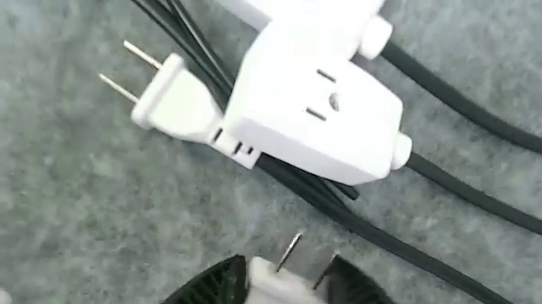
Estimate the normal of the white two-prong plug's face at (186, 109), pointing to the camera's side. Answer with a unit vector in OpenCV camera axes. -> x=0.12, y=0.01, z=-0.99
